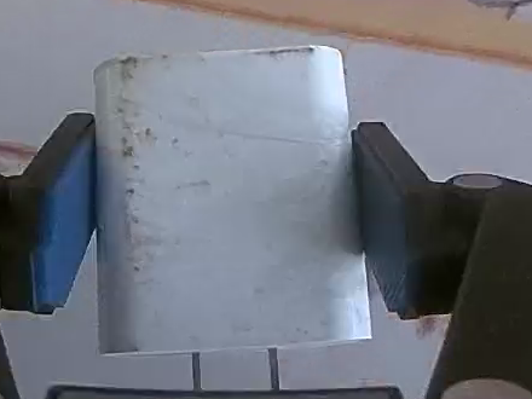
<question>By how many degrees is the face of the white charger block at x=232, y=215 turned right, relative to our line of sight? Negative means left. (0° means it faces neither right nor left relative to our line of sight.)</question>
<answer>1</answer>
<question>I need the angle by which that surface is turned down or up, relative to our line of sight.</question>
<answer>7 degrees up.</answer>
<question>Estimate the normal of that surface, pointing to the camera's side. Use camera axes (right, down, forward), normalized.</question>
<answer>[0.06, -0.15, -0.99]</answer>
